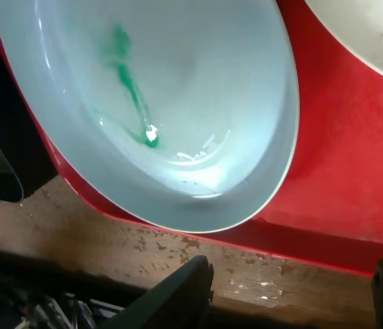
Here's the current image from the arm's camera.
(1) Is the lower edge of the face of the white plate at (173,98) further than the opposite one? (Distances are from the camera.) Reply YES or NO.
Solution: YES
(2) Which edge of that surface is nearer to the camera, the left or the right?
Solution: Right.
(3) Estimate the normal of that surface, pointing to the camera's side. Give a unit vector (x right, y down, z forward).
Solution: (-0.57, 0.43, -0.70)
